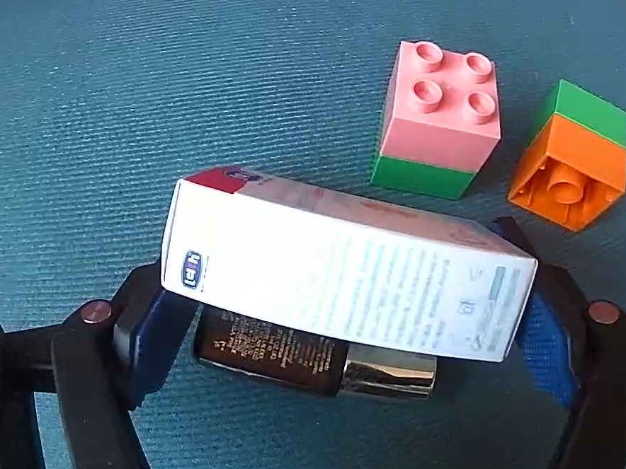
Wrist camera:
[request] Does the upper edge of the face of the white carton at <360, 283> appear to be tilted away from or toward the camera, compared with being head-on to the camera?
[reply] toward the camera
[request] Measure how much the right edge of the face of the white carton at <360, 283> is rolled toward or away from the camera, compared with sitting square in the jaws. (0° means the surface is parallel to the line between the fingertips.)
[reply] 1° toward the camera
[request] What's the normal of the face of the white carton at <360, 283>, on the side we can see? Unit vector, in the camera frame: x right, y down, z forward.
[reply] x=-0.08, y=0.21, z=-0.98
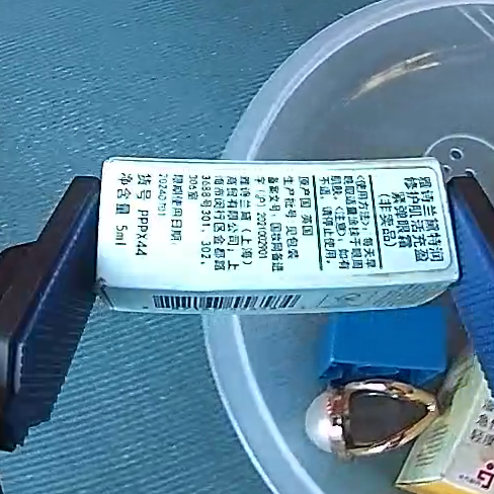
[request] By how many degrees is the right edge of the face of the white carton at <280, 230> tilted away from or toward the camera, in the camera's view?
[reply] 5° away from the camera
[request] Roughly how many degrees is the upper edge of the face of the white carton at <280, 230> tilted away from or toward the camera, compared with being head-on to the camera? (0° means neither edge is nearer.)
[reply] 19° away from the camera
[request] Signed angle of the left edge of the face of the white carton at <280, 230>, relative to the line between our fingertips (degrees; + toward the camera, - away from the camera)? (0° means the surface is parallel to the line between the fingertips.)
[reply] 3
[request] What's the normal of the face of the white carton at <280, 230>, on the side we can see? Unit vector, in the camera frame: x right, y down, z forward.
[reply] x=0.03, y=-0.30, z=-0.95
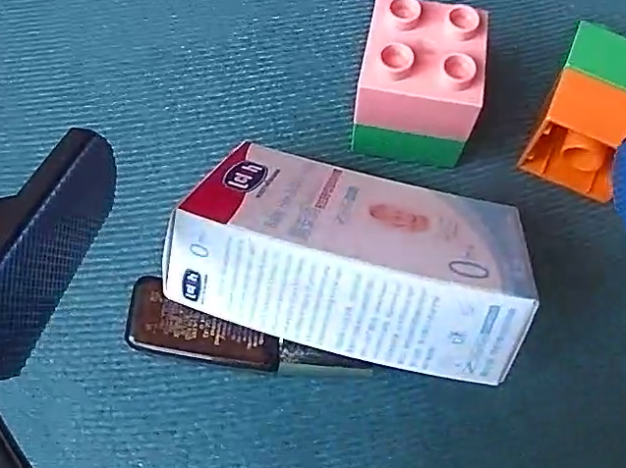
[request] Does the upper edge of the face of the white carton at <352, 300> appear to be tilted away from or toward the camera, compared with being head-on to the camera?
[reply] toward the camera
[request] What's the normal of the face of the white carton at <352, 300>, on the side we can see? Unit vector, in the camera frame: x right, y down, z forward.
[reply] x=-0.21, y=0.45, z=-0.87
